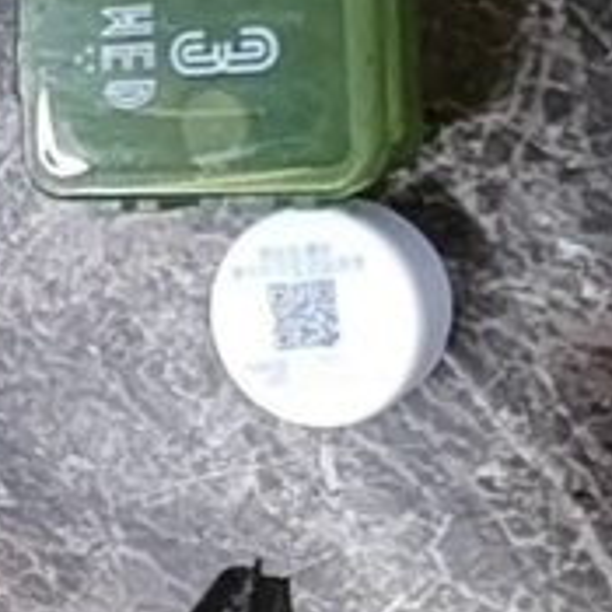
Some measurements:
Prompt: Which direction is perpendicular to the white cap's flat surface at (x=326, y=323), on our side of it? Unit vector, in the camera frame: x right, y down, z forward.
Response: [-0.35, 0.14, -0.92]

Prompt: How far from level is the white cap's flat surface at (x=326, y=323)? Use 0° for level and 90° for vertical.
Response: 1 deg

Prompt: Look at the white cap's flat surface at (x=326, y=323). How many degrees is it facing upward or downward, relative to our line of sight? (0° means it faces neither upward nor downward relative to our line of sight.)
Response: 9 deg down

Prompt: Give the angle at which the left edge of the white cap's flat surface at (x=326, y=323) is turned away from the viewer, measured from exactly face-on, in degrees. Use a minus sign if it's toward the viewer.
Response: 20

